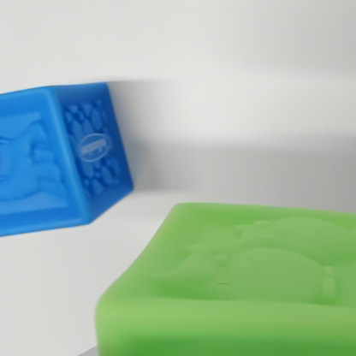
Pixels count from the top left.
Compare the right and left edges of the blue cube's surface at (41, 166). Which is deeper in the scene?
left

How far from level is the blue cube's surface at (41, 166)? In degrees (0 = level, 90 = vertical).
3°

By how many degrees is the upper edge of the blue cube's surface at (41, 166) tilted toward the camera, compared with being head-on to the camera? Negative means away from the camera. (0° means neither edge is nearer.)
16

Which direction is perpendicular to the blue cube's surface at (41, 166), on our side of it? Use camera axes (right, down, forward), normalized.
x=-0.28, y=0.25, z=-0.93

